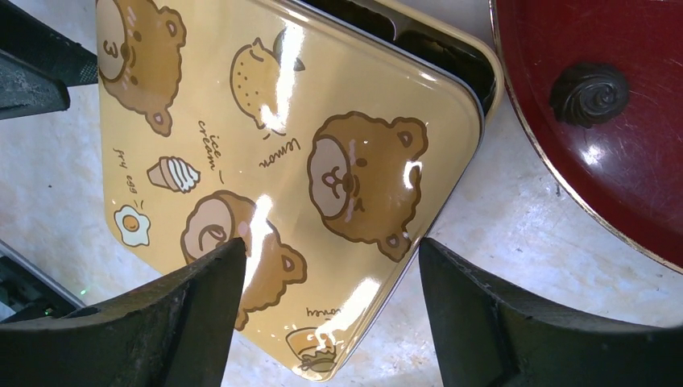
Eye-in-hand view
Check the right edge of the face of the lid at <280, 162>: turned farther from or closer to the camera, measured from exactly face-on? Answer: Closer
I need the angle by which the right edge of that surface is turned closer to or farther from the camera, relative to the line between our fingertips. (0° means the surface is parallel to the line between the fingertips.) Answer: Closer by 23°
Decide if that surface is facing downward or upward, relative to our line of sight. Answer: Down
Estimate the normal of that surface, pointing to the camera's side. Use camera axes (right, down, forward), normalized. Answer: (-0.38, 0.34, -0.86)
